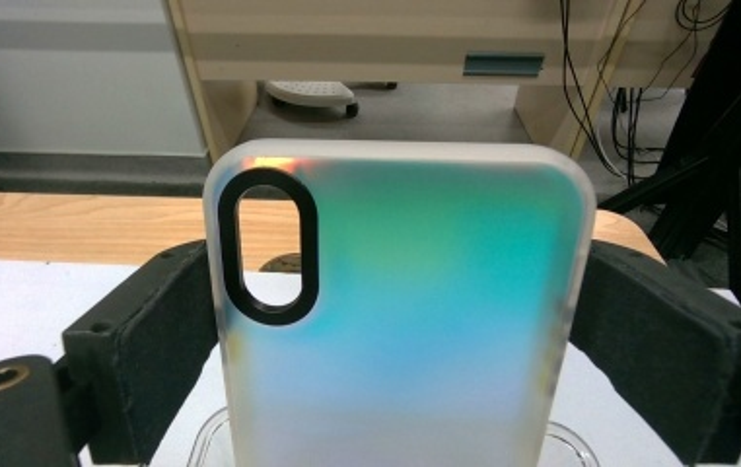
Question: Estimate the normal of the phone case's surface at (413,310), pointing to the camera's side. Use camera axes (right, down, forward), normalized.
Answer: [-0.02, 0.41, -0.91]

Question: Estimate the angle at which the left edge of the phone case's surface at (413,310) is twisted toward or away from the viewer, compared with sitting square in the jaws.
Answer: 3 degrees away from the viewer

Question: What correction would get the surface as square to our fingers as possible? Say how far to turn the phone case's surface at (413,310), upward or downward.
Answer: turn it 6 degrees upward

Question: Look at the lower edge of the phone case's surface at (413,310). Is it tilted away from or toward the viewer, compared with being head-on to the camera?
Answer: away from the viewer

